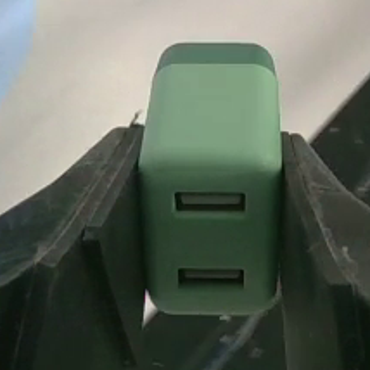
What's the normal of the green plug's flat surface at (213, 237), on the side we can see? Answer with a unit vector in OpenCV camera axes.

[-0.13, 0.52, -0.84]

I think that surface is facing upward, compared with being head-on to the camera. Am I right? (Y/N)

N

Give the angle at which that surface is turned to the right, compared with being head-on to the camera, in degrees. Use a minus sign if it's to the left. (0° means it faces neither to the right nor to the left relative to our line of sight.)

-6

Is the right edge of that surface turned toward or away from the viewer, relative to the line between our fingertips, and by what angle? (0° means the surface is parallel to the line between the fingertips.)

3° toward.

